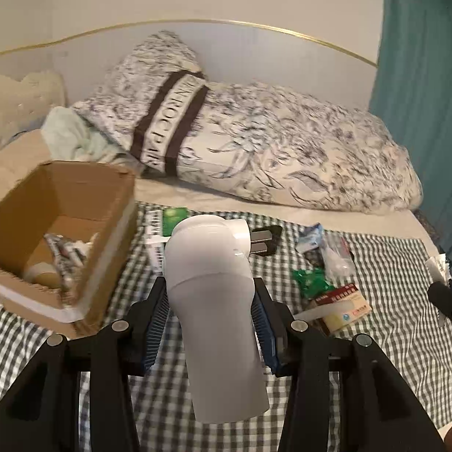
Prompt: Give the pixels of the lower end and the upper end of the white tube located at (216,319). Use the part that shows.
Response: (237,421) and (196,215)

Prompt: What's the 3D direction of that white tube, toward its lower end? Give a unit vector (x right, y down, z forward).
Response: [0.22, 0.86, -0.46]

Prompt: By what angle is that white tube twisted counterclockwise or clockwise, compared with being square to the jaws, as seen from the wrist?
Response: CCW by 15°

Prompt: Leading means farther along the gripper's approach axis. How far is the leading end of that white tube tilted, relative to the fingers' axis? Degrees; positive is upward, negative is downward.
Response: 45

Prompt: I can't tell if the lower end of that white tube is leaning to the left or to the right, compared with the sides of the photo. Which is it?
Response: Right

